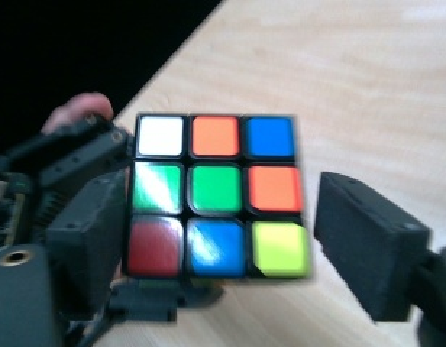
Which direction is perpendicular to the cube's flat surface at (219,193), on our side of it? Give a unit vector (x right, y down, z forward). x=0.08, y=-0.38, z=-0.92
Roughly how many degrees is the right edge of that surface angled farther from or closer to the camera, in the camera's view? farther from the camera by 4°
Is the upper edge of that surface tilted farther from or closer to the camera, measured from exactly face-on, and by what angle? farther from the camera by 19°
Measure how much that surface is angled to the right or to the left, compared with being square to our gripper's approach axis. 0°
